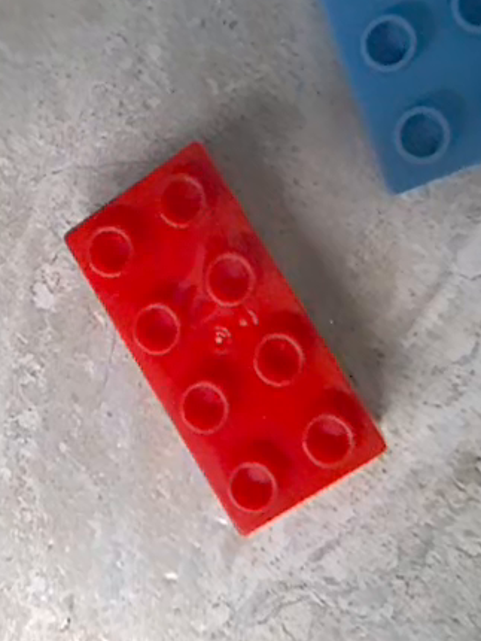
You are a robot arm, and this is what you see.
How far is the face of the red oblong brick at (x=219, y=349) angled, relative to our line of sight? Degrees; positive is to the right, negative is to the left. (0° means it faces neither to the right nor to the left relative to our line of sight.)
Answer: -4
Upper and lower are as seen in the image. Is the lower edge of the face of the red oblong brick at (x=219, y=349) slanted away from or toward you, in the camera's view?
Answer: Away.
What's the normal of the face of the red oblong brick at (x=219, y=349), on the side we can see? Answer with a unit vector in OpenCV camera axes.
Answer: (-0.04, 0.12, -0.99)
